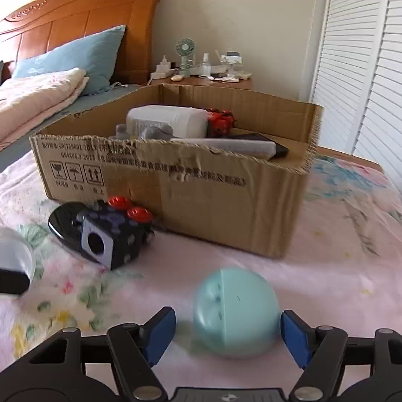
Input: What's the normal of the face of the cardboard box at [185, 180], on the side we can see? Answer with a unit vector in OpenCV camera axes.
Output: (-0.38, 0.51, -0.77)
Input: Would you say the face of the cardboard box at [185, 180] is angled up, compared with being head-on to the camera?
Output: No
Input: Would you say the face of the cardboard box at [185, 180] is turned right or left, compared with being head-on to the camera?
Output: Left
